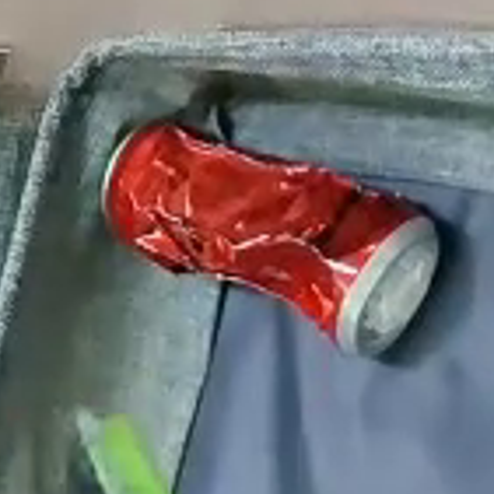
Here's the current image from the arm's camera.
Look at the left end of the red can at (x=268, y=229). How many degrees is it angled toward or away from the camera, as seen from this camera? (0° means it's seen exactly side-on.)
Away by 34°.
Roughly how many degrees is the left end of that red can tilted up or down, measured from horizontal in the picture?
Up by 20°.
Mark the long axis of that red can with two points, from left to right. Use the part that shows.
(x=107, y=172) and (x=428, y=288)
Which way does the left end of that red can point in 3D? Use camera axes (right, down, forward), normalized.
x=-0.78, y=-0.29, z=0.56
